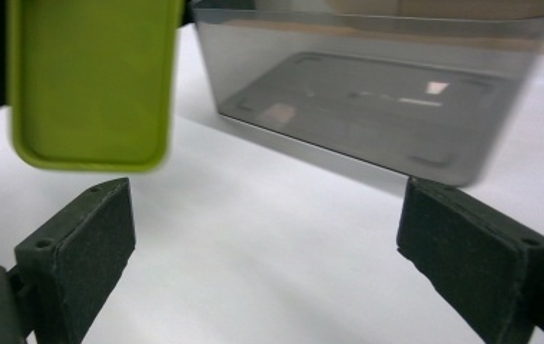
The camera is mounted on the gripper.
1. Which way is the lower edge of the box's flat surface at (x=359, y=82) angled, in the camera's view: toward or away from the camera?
away from the camera
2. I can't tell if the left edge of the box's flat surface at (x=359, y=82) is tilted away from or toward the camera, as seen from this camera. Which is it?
away from the camera
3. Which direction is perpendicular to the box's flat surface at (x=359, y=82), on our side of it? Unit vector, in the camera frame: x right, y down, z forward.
[-0.59, 0.58, -0.56]
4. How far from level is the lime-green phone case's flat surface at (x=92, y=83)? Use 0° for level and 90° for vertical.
63 deg
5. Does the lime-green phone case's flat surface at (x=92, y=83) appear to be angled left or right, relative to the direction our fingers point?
right
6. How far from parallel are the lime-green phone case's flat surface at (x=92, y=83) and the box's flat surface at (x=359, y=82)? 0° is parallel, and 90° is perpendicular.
63 deg
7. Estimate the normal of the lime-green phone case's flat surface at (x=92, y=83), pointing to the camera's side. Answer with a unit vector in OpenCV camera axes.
[0.30, 0.18, -0.94]
